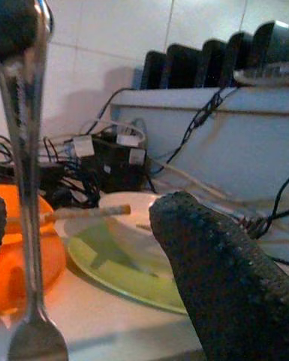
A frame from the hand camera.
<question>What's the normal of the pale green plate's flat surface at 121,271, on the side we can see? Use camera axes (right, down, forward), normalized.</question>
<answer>x=0.20, y=-0.95, z=-0.23</answer>
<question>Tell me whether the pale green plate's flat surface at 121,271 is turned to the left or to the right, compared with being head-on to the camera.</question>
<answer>to the right</answer>
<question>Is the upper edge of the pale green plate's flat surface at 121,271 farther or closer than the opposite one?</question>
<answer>farther</answer>
